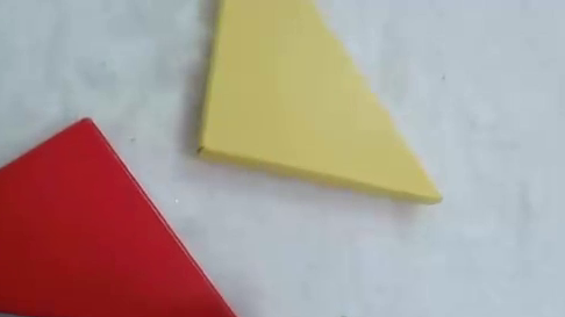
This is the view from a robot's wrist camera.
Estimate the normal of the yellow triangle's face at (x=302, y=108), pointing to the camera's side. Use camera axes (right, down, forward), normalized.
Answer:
(0.24, -0.24, -0.94)
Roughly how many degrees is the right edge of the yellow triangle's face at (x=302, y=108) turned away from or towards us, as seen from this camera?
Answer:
Away by 17 degrees
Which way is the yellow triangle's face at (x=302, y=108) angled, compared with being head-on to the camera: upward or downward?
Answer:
Up
